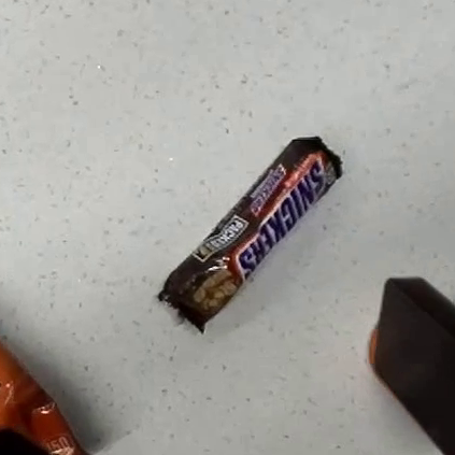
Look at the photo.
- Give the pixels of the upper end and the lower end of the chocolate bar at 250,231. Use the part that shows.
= 328,145 and 176,313
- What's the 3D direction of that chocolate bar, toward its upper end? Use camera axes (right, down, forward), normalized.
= (0.64, -0.73, 0.25)
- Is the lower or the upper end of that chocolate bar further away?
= the upper end
